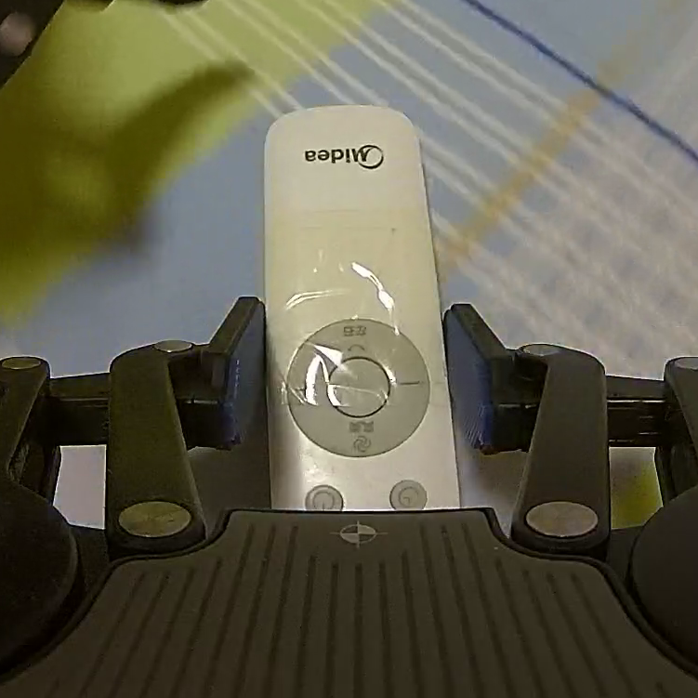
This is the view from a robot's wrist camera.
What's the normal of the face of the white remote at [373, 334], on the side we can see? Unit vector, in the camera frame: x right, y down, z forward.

x=-0.01, y=-0.29, z=-0.96

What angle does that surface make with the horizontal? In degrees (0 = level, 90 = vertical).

4°

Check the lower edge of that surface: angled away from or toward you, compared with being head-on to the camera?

toward me

